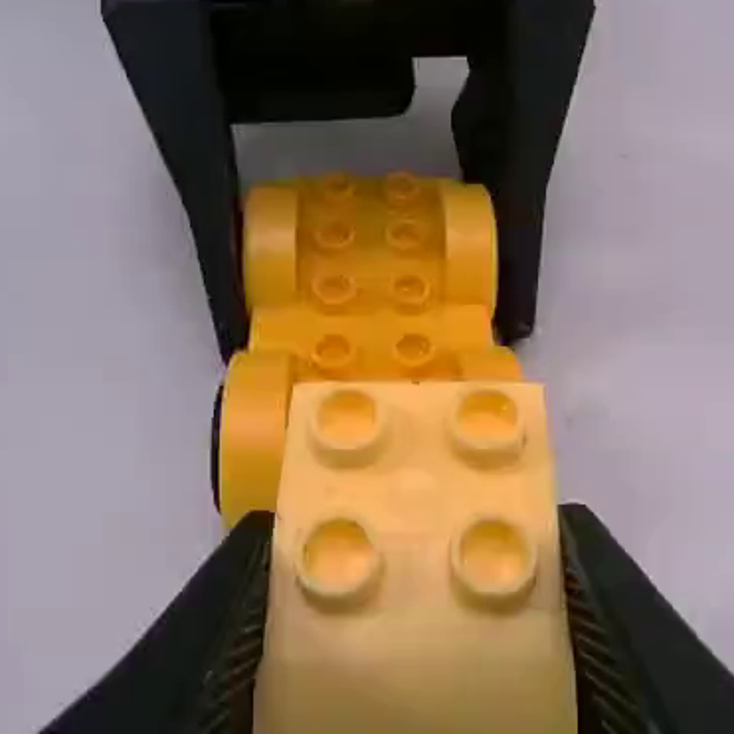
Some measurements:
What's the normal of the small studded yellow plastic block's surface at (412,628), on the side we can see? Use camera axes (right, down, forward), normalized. x=-0.02, y=-0.42, z=-0.91
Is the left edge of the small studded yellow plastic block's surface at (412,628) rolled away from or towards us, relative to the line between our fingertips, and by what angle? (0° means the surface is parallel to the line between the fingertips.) 3° towards us
